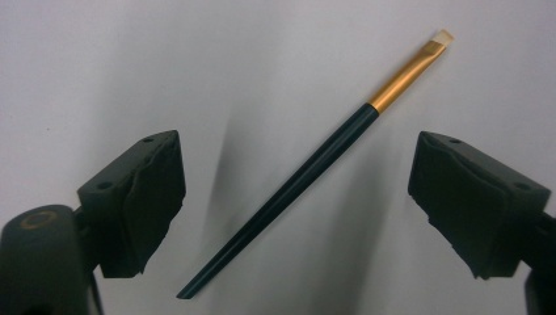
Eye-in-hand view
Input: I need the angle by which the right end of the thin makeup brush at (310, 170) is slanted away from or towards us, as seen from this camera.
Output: 5 degrees towards.
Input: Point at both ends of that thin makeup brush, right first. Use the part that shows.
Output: (448, 33) and (180, 300)
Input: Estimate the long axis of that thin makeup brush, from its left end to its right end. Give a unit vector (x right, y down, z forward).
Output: (0.70, -0.71, -0.10)
